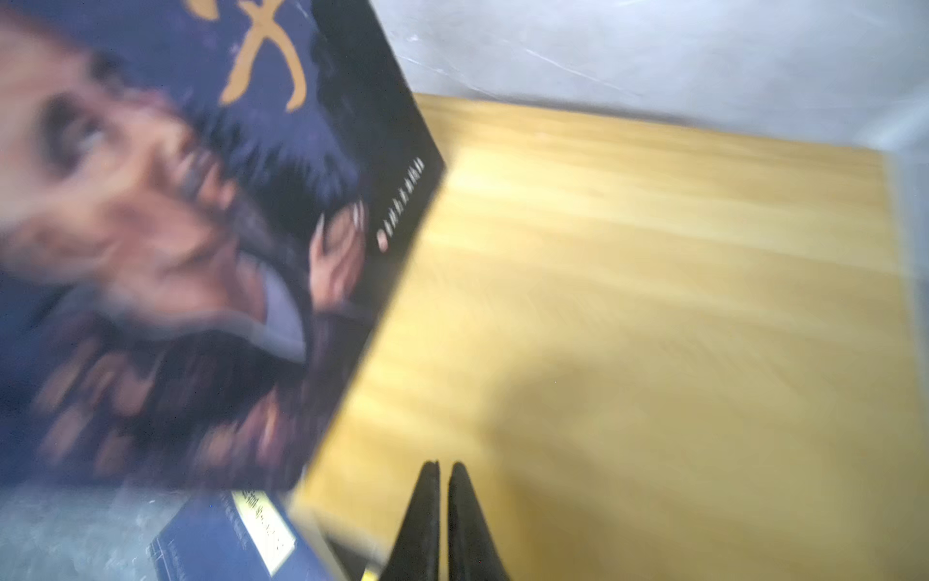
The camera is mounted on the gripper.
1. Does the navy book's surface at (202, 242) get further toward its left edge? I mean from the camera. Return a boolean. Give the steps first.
Normal (right, down, forward): x=0.85, y=0.19, z=-0.49
Result: False
